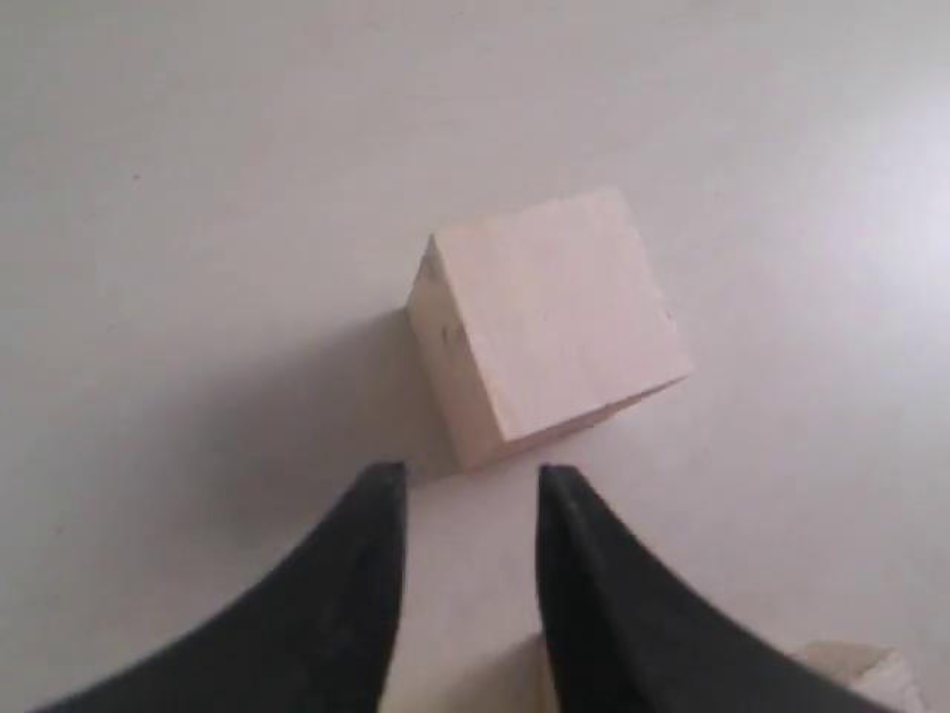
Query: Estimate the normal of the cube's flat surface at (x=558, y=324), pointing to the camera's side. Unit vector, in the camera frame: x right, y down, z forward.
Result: [0.19, -0.25, -0.95]
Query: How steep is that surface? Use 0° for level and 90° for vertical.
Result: 2°.
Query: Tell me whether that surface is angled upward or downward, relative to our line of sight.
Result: Up.
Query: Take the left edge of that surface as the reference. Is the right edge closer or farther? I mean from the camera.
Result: Farther.
